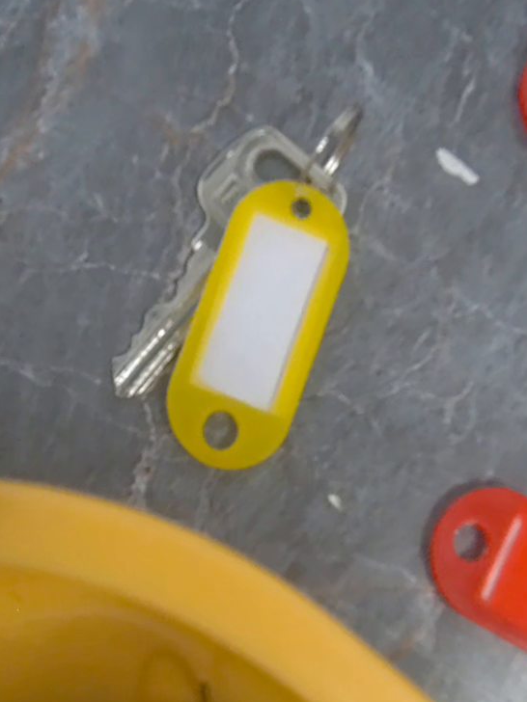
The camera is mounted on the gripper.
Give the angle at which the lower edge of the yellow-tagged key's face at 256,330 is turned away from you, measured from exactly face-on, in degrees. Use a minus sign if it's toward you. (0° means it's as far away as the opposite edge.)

-11

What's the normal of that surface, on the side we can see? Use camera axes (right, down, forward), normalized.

[0.08, -0.16, -0.98]

